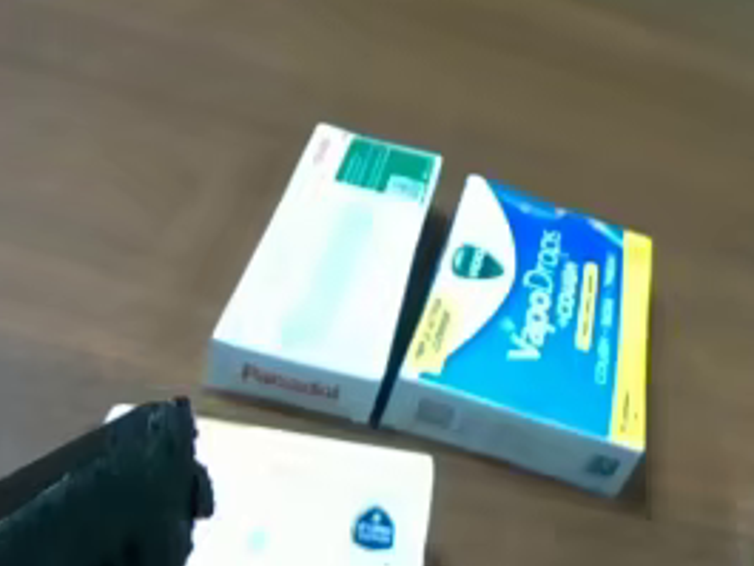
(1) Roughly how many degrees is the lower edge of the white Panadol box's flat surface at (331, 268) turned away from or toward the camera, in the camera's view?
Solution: toward by 47°
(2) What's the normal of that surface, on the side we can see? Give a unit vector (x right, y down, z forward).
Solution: [0.17, -0.71, -0.68]
